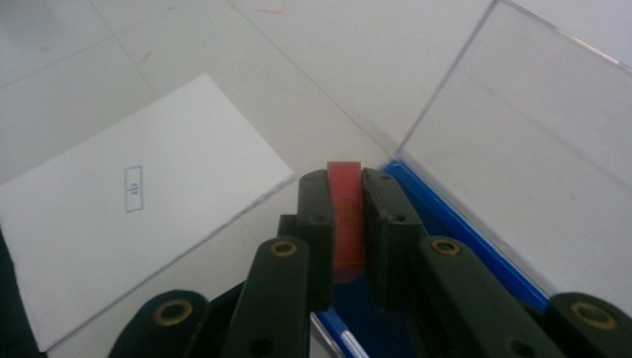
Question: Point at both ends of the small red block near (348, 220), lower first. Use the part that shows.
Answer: (350, 282) and (345, 161)

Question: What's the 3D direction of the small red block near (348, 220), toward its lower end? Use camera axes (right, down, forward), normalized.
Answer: x=-0.01, y=0.86, z=-0.51

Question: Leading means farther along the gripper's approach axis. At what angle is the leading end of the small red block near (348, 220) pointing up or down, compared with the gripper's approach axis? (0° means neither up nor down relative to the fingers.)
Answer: 41° up

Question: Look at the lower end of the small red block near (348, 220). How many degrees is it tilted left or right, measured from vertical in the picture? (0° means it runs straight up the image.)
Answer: 2° right

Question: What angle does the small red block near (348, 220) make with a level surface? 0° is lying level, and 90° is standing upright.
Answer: 3°

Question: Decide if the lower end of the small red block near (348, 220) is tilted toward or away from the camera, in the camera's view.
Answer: toward

